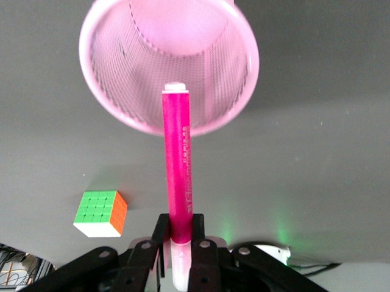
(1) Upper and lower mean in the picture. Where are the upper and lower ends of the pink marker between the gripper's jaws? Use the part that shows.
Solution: column 175, row 82 and column 183, row 290
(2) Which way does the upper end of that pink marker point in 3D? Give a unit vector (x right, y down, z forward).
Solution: [-0.01, -0.96, -0.28]
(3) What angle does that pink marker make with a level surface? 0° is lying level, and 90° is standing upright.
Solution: 33 deg
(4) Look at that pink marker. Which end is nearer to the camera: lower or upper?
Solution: the upper end
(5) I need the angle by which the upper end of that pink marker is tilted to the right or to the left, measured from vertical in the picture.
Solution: 2 deg to the left
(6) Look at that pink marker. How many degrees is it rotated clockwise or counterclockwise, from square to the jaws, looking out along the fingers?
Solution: 0 deg
